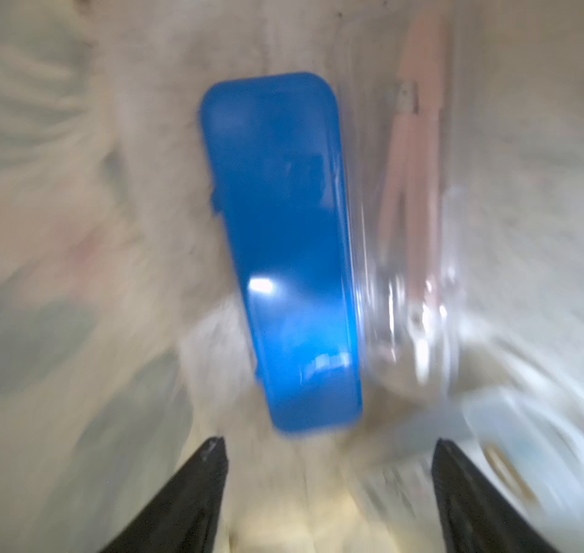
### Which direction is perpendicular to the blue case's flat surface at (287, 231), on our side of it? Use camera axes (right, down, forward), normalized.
(-0.07, 0.35, -0.94)

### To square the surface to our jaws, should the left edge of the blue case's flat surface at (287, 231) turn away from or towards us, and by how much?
Turn it 4° away from us

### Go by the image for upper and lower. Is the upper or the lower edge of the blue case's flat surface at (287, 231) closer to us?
Upper

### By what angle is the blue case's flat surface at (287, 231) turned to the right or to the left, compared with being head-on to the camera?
5° left

